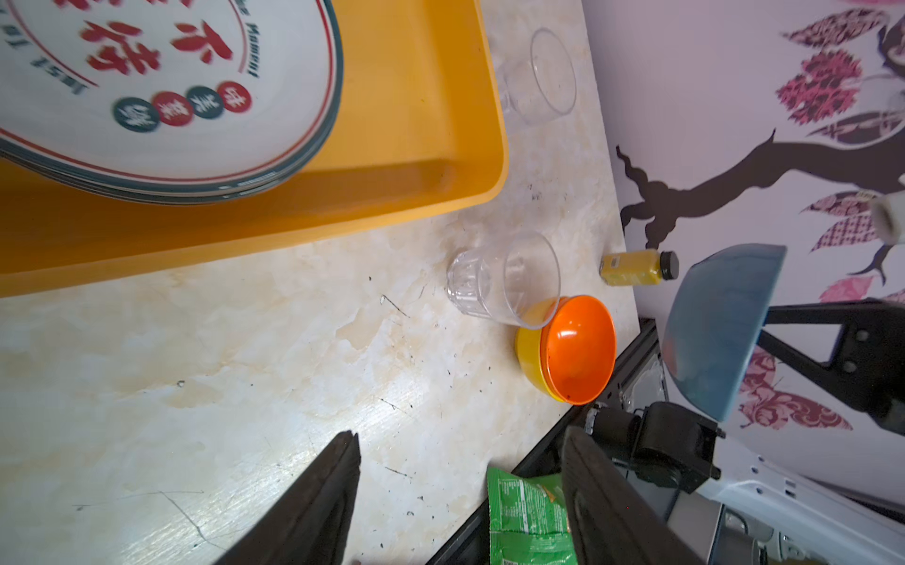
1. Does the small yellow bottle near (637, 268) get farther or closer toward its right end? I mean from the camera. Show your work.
Ends: right (679, 266); left (600, 270)
Axis, left to right (right, down, forward): [0.62, -0.01, -0.78]
Result: Closer
